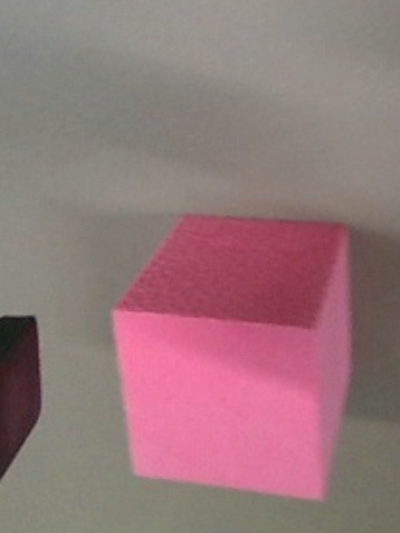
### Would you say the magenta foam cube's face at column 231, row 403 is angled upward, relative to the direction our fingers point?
No.

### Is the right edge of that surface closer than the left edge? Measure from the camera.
Yes.

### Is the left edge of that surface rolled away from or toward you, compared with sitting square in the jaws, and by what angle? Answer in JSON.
{"direction": "away", "degrees": 10}

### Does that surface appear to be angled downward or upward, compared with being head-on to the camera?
Down.

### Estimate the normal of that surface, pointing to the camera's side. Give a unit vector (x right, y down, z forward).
(-0.30, 0.49, -0.82)

